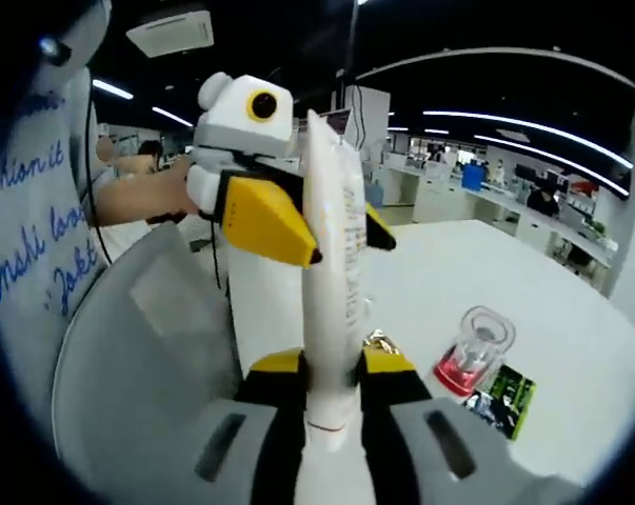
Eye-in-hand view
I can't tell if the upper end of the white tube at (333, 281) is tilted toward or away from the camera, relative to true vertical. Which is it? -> Away
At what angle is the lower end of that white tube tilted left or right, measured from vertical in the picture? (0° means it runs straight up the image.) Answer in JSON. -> {"direction": "left", "degrees": 1}
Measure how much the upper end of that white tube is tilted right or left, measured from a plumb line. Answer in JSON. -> {"direction": "left", "degrees": 5}
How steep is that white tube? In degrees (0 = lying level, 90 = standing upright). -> 63 degrees
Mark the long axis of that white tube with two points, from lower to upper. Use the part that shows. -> (331, 449) and (335, 111)
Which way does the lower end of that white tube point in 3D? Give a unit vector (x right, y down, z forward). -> (-0.01, 1.00, 0.00)
